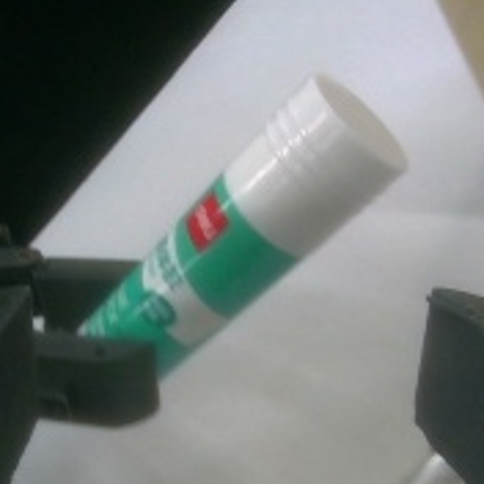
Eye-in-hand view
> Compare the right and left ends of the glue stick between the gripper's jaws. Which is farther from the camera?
left
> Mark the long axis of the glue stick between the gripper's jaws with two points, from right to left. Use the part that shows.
(374, 114) and (107, 359)
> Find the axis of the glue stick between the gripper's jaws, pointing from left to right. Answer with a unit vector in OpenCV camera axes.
(0.66, -0.61, -0.44)
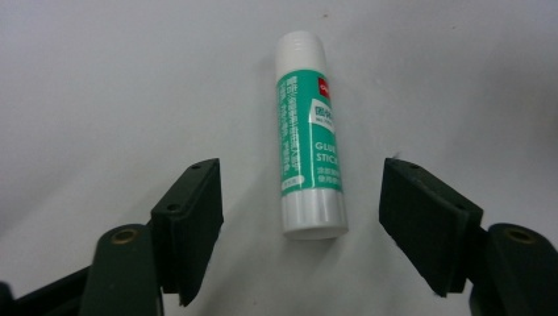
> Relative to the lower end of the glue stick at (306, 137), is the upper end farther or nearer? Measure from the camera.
farther
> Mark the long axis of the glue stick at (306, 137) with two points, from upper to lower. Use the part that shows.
(295, 32) and (316, 238)
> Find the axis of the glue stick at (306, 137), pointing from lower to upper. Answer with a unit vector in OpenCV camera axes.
(-0.04, -0.90, 0.44)
